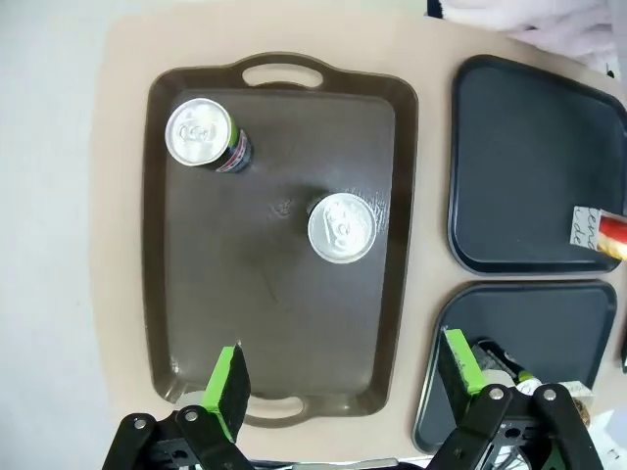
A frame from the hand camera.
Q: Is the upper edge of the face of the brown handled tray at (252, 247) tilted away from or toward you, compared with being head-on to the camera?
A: toward me
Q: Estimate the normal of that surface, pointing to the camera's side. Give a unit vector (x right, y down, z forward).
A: x=0.03, y=0.15, z=-0.99
